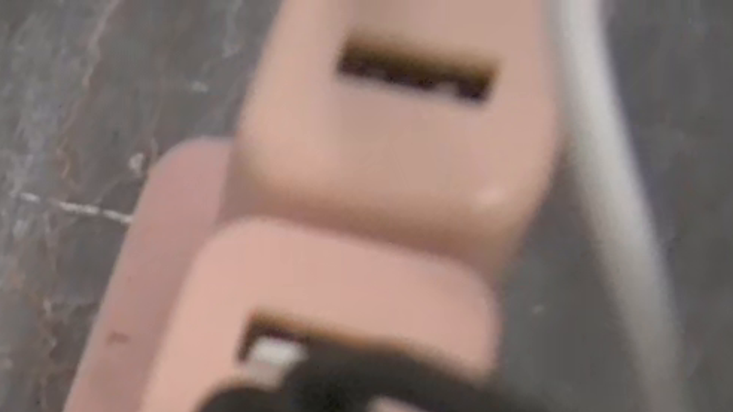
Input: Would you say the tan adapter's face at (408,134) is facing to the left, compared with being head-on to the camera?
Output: No
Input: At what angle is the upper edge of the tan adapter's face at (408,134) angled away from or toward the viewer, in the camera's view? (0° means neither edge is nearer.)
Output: Away by 44 deg
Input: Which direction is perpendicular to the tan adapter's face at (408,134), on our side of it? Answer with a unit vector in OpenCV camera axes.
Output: x=0.18, y=-0.66, z=-0.73
